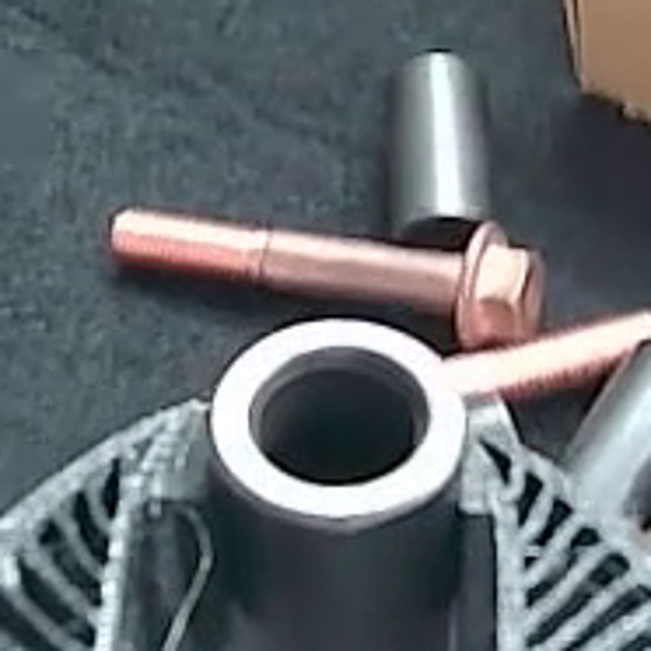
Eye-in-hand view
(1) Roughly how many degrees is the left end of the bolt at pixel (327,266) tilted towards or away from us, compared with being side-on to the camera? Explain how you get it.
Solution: Ends: left (111,236); right (543,296)
Axis, right to left (right, down, forward): x=-0.90, y=-0.14, z=0.41
Result: away by 25 degrees
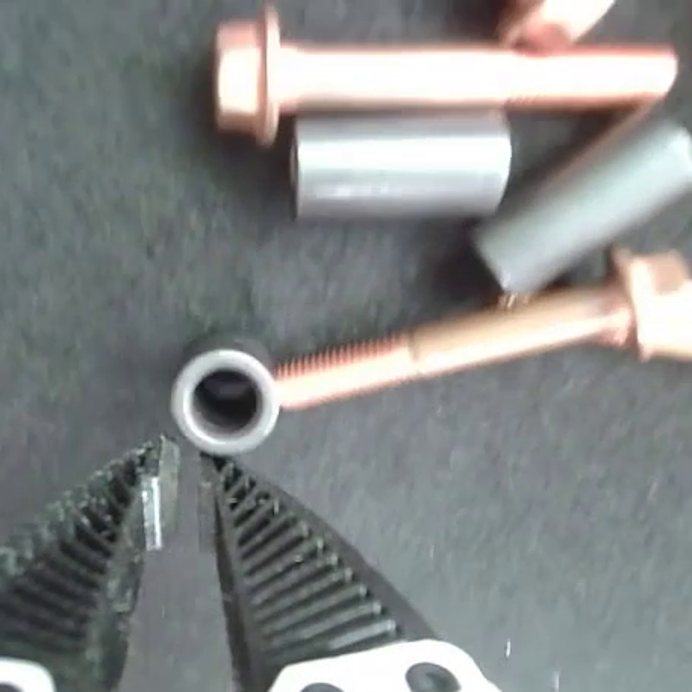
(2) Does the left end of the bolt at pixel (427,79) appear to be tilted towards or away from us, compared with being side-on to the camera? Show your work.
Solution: Ends: left (215,78); right (674,84)
Axis, right to left (right, down, forward): x=-0.95, y=0.03, z=-0.30
Result: towards
